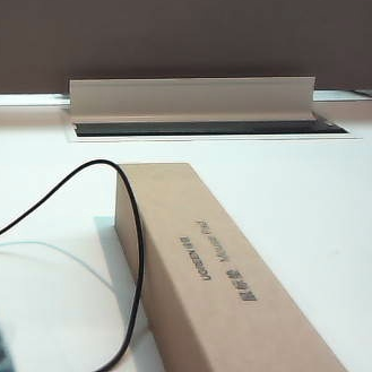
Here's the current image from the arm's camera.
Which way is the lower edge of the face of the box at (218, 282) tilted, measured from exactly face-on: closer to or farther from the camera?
closer to the camera
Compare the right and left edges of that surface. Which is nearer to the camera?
the left edge
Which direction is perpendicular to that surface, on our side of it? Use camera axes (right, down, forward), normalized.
[0.08, -0.89, -0.45]
